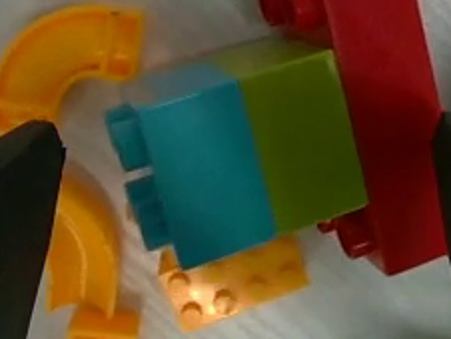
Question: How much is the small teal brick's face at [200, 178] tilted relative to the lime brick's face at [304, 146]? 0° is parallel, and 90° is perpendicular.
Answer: 2 deg

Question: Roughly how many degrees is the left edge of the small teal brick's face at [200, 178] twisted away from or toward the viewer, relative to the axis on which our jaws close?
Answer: 5 deg toward

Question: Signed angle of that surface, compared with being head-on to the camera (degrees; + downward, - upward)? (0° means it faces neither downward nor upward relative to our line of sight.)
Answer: 18

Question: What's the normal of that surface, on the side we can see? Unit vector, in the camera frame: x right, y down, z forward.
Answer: x=0.02, y=0.31, z=-0.95

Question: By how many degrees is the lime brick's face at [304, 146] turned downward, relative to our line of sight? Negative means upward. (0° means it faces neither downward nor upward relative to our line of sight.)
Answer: 17

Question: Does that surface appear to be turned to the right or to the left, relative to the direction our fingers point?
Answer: right

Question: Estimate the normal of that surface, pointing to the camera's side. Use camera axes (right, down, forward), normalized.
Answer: x=0.05, y=0.31, z=-0.95

